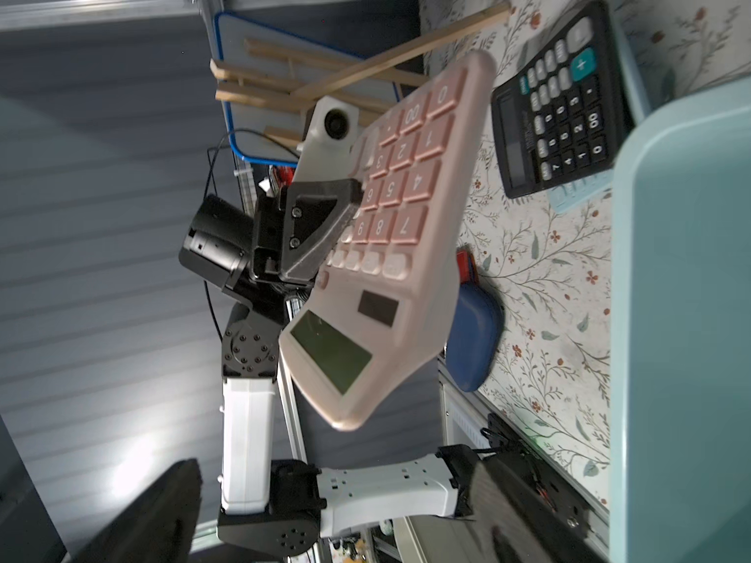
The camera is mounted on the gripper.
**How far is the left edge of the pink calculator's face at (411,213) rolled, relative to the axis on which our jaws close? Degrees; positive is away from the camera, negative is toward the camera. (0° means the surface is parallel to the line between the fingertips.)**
60

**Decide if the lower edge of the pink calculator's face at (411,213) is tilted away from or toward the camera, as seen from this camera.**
toward

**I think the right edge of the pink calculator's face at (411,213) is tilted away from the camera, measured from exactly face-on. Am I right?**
no

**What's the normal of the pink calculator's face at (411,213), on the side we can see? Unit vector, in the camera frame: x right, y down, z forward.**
[-0.82, -0.28, -0.50]

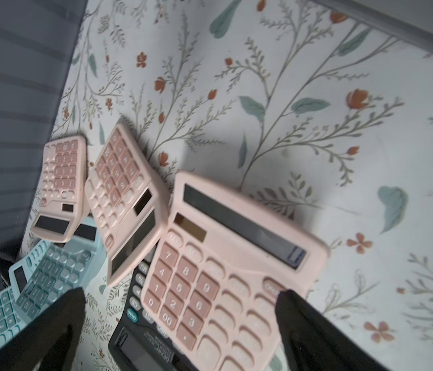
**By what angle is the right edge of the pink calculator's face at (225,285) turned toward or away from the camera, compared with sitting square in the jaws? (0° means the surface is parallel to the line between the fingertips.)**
toward by 32°

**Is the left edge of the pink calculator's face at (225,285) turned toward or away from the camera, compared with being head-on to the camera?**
away

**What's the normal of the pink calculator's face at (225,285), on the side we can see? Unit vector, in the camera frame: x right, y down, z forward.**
[-0.39, 0.06, -0.92]

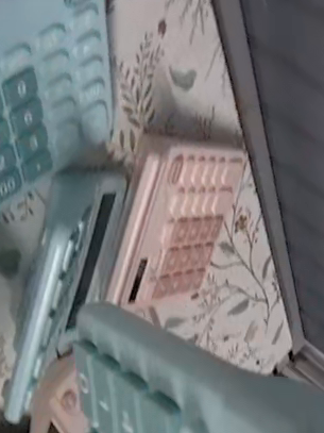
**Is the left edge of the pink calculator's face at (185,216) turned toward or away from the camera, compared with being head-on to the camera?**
toward

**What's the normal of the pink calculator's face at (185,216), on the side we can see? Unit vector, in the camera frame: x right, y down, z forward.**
[0.75, 0.44, -0.49]

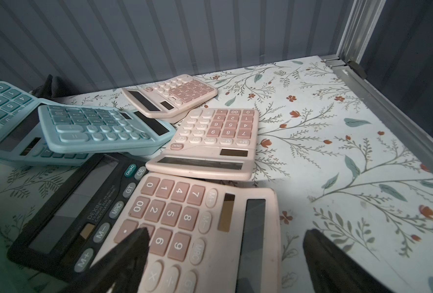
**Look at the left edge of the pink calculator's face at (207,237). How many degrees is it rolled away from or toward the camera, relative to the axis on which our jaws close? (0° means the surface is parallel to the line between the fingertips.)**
away by 6°

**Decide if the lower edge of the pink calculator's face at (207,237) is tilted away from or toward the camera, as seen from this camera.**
toward

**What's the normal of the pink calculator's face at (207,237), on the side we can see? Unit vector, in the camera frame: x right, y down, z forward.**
[-0.15, -0.67, -0.73]

